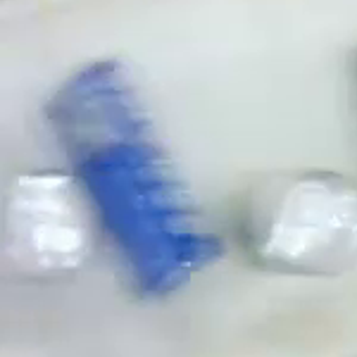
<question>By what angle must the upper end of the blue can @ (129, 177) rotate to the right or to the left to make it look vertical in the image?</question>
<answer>turn it 29 deg to the right</answer>
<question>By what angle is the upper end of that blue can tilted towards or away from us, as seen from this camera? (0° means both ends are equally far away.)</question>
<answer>6 deg away from us</answer>
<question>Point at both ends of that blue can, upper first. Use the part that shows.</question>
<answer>(76, 73) and (188, 278)</answer>
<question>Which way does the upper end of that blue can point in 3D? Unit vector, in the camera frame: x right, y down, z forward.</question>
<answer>(-0.53, -0.85, 0.08)</answer>
